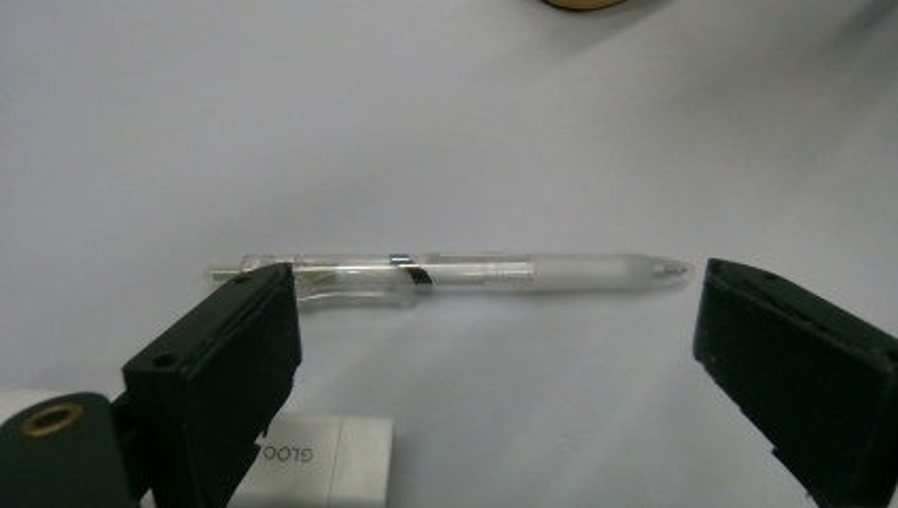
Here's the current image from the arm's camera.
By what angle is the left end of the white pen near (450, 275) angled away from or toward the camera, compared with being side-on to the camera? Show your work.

Ends: left (206, 278); right (693, 271)
Axis, right to left (right, down, forward): [-1.00, 0.01, -0.08]
Result: toward the camera by 6 degrees

